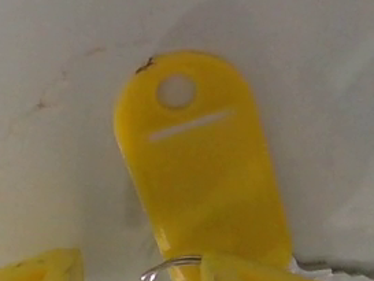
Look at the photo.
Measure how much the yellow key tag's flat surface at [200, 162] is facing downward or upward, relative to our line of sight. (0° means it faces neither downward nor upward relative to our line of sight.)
Down by 30°

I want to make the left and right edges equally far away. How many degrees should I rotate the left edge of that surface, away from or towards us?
Turn it away from us by 10°

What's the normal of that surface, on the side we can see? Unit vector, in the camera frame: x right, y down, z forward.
x=0.13, y=0.45, z=-0.88

